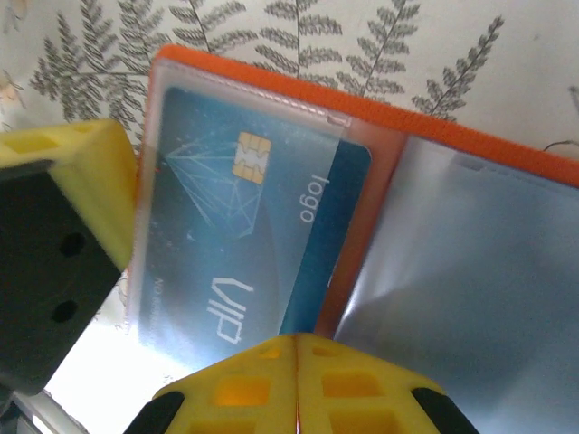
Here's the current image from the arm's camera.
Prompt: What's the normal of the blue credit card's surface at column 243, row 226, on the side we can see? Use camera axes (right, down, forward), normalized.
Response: x=-0.36, y=0.19, z=-0.92

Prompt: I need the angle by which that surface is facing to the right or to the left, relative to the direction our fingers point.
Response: 21° to the left

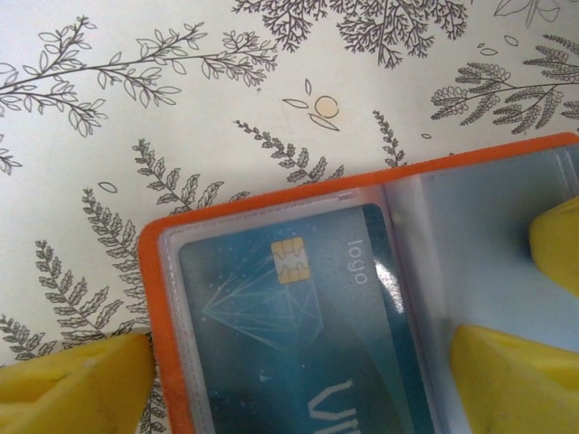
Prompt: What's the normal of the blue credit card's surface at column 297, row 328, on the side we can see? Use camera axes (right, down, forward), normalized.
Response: x=0.08, y=-0.06, z=-1.00

